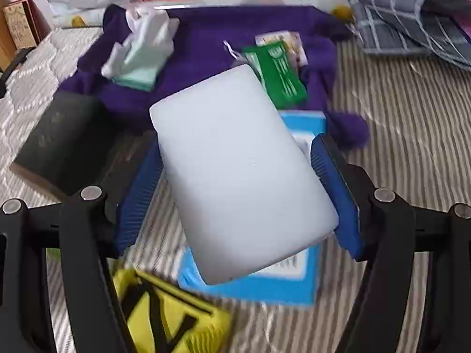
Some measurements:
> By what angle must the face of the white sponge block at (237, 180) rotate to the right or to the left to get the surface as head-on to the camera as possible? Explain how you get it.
Normal (right, down, forward): (-0.14, -0.32, -0.94)
Result: turn it right by 8 deg
